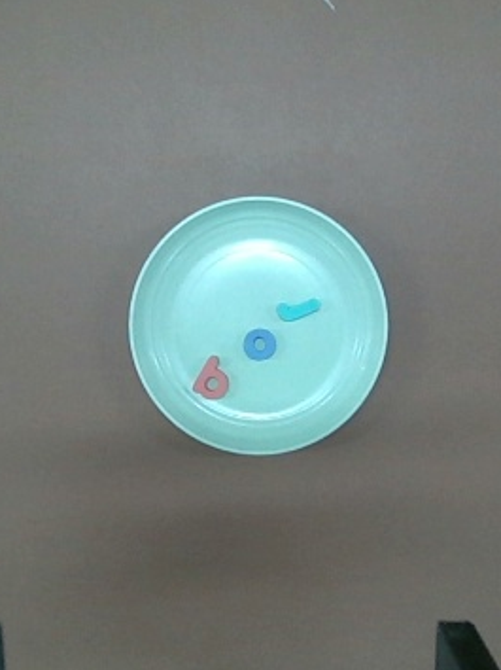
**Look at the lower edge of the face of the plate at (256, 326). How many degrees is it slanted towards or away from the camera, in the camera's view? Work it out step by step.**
Normal (right, down, forward): x=0.00, y=0.08, z=-1.00
Result: away from the camera by 4 degrees

